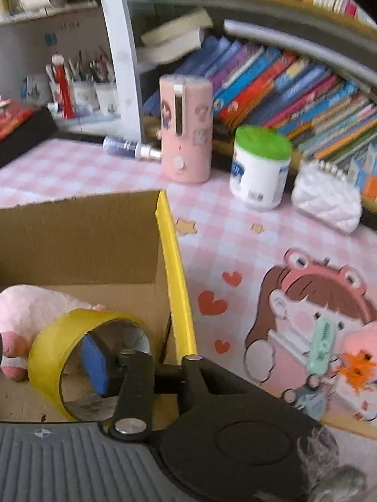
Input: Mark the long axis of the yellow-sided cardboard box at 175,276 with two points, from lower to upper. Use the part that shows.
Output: 185,362 and 157,191
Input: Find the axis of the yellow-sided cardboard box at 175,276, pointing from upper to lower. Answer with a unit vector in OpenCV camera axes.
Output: [0.17, 0.68, -0.71]
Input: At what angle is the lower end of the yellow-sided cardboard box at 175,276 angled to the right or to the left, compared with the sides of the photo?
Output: Right by 9 degrees
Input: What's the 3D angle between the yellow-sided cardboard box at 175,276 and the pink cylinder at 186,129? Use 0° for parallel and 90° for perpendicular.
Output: 90 degrees
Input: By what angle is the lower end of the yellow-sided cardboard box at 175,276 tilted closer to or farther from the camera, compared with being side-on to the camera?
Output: Closer by 45 degrees
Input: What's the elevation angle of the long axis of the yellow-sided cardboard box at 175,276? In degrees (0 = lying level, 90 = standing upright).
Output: 1 degree
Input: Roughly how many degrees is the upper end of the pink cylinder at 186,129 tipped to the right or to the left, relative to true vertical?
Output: Left by 2 degrees
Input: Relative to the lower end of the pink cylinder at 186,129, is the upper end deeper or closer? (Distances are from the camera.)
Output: Closer
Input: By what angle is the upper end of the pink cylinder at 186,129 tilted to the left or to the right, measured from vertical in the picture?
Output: Left by 1 degree
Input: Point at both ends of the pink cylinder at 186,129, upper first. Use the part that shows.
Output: 183,74 and 186,183
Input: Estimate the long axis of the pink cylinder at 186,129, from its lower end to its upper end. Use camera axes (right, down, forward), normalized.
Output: [0.10, -0.74, -0.67]
